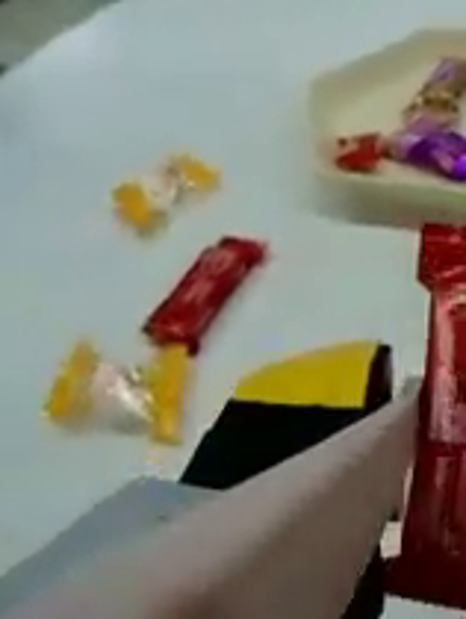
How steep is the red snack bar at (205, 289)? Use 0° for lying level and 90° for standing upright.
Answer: 2°
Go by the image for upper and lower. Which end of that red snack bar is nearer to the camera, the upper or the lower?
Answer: Lower
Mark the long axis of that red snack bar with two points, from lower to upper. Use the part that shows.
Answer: (158, 346) and (253, 233)
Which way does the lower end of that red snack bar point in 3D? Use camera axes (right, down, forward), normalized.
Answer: (-0.55, 0.70, -0.45)
